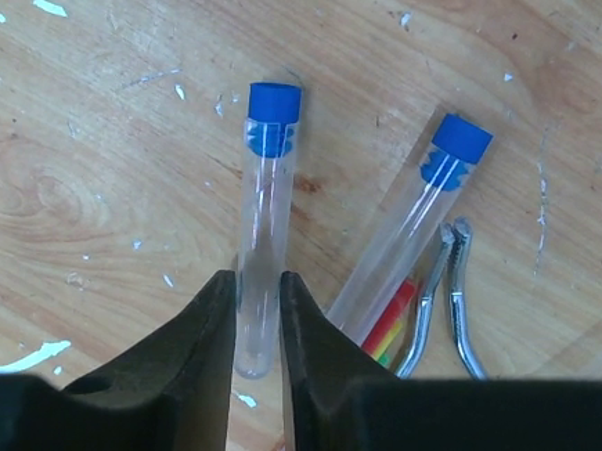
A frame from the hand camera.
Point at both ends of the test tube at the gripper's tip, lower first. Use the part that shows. (251, 378) and (279, 83)
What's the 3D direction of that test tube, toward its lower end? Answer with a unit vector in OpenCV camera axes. (-0.11, 0.91, 0.40)
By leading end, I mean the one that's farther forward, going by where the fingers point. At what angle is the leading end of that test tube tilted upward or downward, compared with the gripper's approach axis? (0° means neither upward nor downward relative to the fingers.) upward by 63 degrees
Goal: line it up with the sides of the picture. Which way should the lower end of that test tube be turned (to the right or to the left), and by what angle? turn it to the right by 5 degrees
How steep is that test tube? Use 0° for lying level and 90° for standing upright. 4 degrees
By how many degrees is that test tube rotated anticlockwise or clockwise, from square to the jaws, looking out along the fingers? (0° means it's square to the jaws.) clockwise by 6 degrees
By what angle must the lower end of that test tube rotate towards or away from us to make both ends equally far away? turn it towards us by 27 degrees
